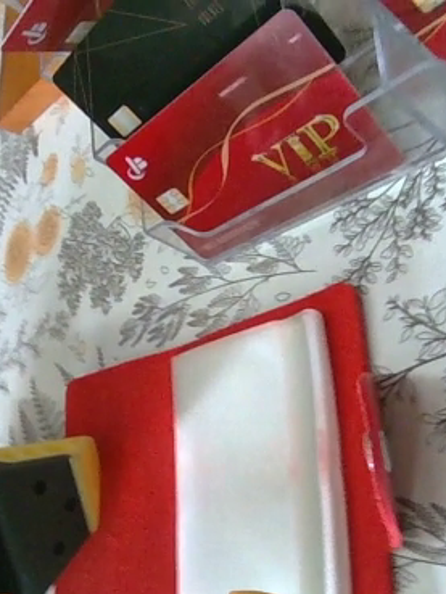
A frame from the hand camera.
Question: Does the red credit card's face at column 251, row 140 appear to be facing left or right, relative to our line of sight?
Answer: left

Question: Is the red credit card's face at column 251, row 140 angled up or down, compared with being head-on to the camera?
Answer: down

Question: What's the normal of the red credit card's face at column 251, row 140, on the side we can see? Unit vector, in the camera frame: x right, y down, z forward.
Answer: [-0.32, 0.73, -0.61]

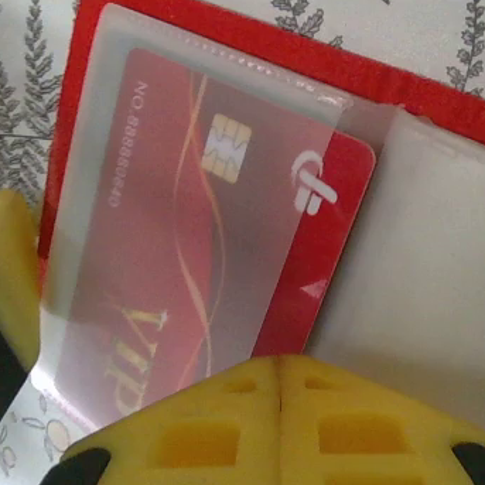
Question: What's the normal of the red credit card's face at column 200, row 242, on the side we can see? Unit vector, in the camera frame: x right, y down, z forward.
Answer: [-0.53, 0.20, -0.82]

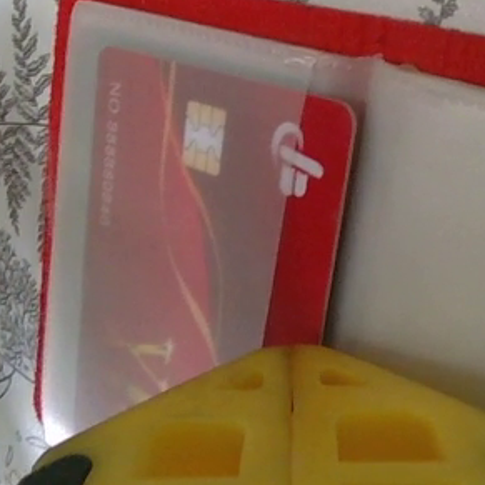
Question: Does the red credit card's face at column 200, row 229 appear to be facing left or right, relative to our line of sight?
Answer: left

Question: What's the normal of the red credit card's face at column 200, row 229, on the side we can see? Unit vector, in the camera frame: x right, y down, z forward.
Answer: [-0.64, 0.21, -0.74]

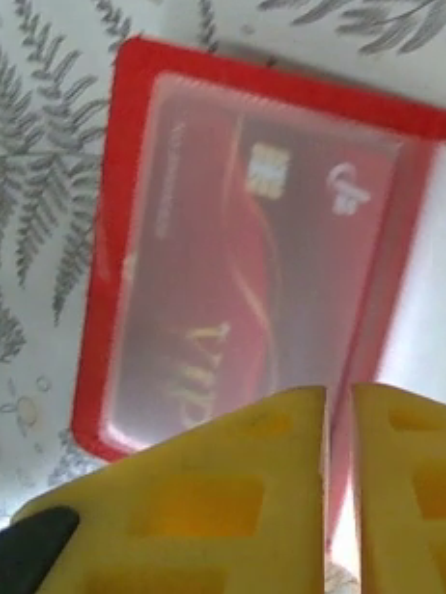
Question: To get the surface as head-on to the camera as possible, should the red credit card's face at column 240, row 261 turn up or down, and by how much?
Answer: turn it 19 deg up

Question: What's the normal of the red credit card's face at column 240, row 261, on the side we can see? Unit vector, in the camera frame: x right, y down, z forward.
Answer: [-0.42, 0.34, -0.84]

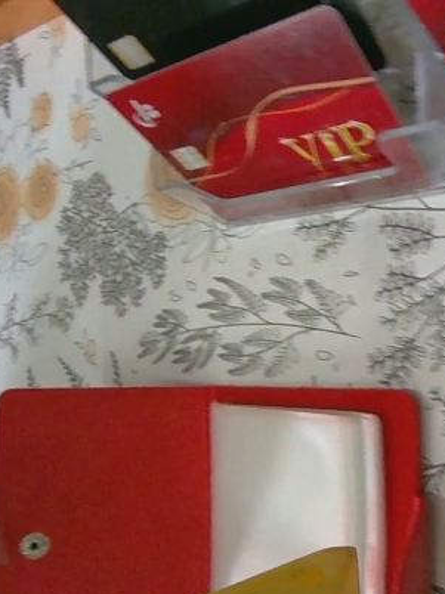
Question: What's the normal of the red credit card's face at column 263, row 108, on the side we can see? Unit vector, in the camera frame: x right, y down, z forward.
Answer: [-0.39, 0.82, -0.41]

